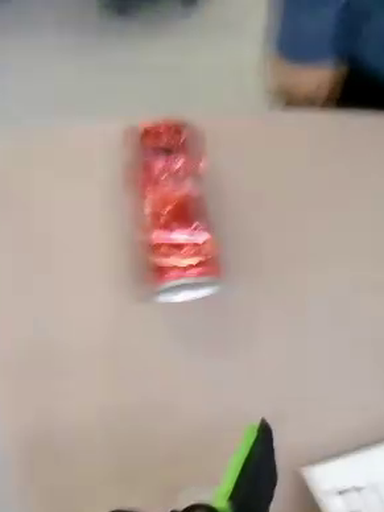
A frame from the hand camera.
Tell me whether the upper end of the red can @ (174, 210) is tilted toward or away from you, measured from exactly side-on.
away
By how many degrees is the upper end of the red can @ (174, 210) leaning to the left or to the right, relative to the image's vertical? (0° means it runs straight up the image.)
6 deg left
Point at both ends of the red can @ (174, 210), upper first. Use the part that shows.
(167, 120) and (186, 300)
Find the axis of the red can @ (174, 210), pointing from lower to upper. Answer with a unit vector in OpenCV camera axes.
[-0.14, -0.94, 0.31]
